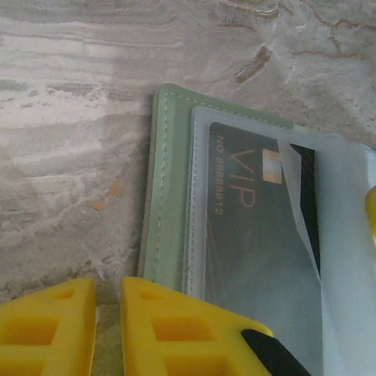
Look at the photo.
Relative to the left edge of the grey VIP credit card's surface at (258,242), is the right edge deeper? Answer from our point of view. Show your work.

Normal (right, down, forward): [0.54, -0.14, -0.83]
Result: Yes.

